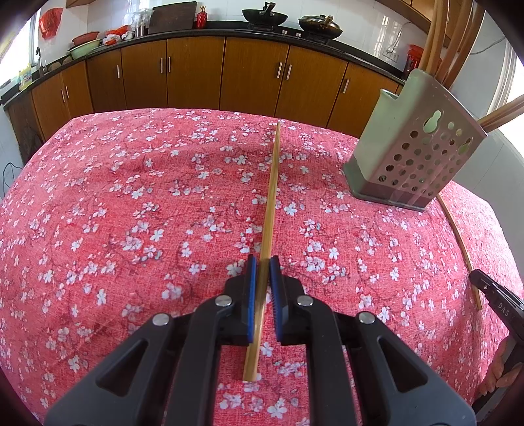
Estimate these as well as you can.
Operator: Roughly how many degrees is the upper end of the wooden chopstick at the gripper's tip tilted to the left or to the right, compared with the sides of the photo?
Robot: right by 6 deg
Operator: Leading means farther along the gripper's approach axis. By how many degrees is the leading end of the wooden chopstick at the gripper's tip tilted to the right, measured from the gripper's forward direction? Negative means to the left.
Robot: 8
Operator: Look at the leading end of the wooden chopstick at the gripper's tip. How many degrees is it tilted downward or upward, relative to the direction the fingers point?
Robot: up by 37 deg
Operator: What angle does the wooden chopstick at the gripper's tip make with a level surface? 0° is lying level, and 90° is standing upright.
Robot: 1 deg
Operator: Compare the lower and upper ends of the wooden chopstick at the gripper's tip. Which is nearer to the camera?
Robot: lower
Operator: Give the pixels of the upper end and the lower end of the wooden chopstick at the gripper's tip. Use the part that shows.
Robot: (278, 122) and (251, 381)
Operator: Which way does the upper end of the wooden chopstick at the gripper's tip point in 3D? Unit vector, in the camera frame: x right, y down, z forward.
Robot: x=0.10, y=-0.78, z=0.61
